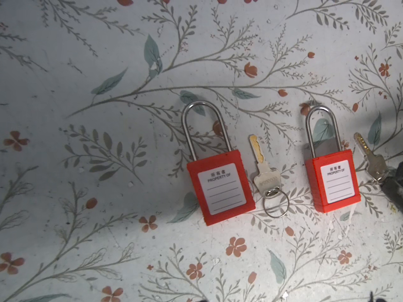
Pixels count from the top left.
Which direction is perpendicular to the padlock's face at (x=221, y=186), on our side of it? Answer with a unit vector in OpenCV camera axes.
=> [-0.11, -0.13, -0.99]
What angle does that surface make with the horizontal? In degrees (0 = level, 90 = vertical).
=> 0 degrees
